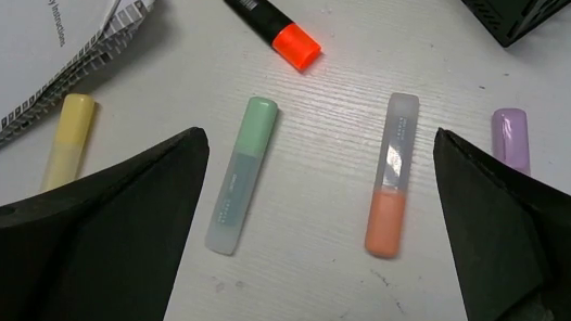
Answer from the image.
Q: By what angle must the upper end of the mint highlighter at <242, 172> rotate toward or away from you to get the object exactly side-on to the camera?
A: Turn it 4° away from me.
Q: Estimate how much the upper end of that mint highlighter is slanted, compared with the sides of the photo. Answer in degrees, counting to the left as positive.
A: -19
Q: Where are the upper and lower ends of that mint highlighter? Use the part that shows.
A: <267, 99> and <216, 252>
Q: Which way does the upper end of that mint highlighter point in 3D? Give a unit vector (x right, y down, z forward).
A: (0.30, -0.95, -0.02)
